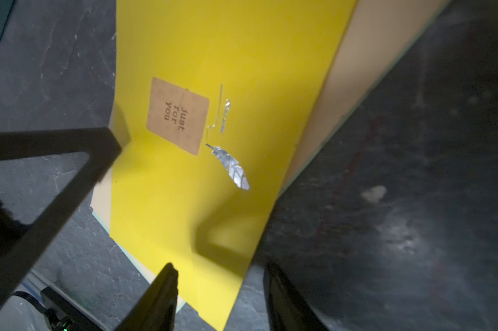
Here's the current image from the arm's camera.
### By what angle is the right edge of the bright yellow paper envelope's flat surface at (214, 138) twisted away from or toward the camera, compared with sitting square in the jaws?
26° toward.

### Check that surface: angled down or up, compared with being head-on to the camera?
Down.

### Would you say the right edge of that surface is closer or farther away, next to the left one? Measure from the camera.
Closer.

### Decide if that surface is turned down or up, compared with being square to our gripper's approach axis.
Up.

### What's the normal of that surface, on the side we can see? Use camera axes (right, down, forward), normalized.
x=-0.32, y=0.25, z=-0.91

